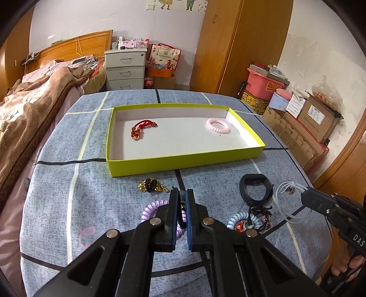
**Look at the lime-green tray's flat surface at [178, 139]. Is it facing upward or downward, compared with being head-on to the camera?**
Upward

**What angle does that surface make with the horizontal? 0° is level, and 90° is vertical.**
0°

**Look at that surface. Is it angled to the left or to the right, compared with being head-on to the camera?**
To the right

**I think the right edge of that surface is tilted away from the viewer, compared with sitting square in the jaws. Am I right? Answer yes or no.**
Yes

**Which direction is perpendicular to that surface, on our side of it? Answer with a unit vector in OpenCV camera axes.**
[0.18, -0.71, -0.68]

